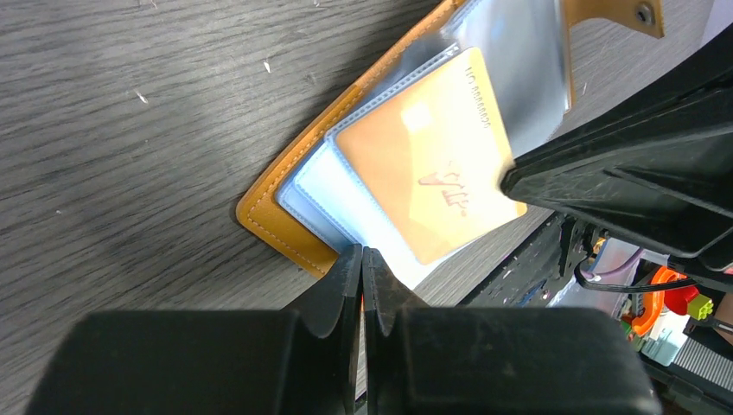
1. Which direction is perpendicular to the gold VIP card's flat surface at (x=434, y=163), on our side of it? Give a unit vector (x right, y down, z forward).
x=0.28, y=0.52, z=-0.81
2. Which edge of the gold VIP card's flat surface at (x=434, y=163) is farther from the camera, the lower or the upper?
the lower edge
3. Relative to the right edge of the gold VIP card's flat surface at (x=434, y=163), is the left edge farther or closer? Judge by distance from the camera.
closer
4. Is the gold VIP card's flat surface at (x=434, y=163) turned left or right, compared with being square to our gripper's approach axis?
right
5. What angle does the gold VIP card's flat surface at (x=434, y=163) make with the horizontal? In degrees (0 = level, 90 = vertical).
26°
